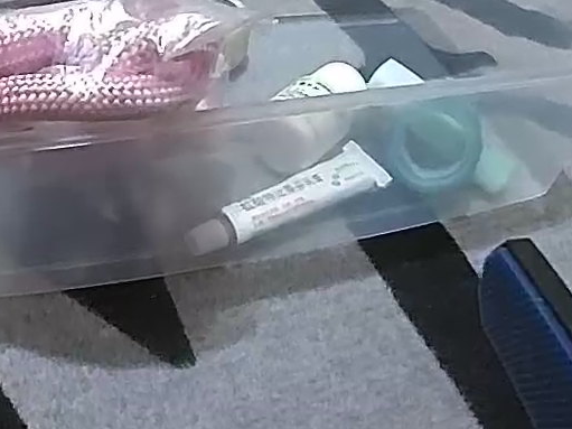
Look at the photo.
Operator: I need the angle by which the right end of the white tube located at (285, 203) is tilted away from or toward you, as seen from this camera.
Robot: toward by 1 degree
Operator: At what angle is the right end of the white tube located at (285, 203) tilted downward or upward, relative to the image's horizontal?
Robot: up by 25 degrees
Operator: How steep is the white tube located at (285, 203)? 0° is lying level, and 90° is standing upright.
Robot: 27 degrees
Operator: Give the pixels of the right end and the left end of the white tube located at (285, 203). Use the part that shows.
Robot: (381, 157) and (188, 246)
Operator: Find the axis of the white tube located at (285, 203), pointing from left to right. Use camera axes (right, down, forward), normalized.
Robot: (0.91, -0.42, -0.03)
